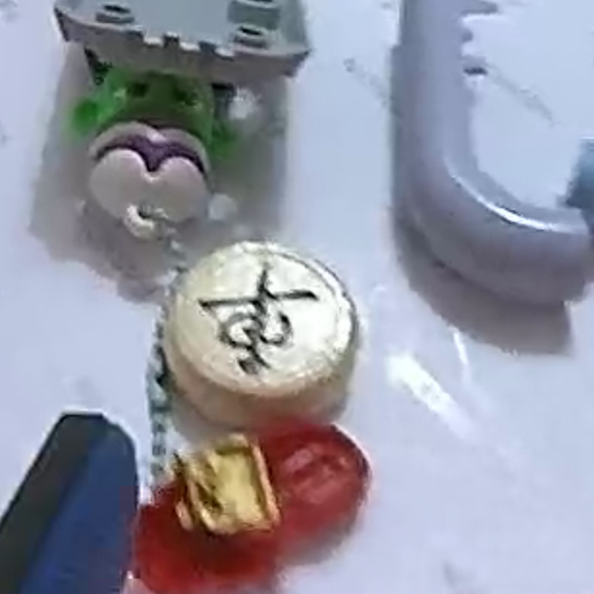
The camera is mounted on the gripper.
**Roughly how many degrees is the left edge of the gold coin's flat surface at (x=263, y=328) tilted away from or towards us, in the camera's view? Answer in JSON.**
{"direction": "towards", "degrees": 3}

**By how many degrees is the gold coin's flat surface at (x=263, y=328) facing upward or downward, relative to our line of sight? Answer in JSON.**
{"direction": "up", "degrees": 29}

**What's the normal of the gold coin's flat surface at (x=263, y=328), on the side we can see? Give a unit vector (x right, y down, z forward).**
[0.07, -0.51, -0.86]

